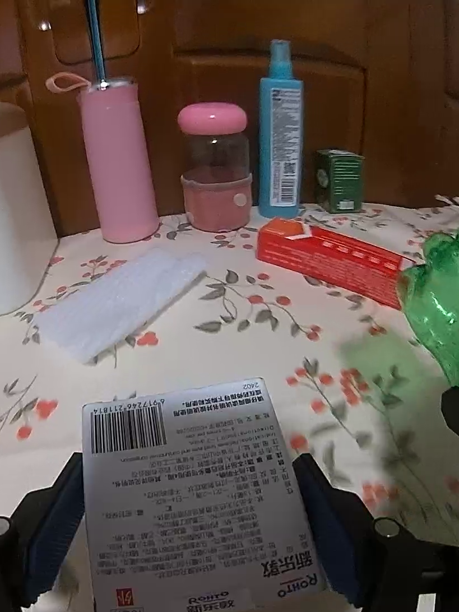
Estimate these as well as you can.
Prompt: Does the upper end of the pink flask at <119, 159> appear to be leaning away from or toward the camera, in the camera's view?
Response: toward the camera

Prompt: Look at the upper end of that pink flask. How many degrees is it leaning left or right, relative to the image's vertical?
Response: left by 8°

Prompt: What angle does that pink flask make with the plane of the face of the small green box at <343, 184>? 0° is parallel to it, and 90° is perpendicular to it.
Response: 3°

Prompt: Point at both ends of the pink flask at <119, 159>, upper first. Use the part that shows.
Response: <108, 78> and <132, 241>

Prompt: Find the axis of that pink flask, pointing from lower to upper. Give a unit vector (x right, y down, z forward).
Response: [0.02, -0.81, -0.59]

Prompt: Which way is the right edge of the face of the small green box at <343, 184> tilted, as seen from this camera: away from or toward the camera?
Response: away from the camera

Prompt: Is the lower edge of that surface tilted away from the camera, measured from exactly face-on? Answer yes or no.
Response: yes

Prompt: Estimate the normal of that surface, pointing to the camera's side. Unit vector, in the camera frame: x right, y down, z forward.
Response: [0.12, 0.55, -0.83]

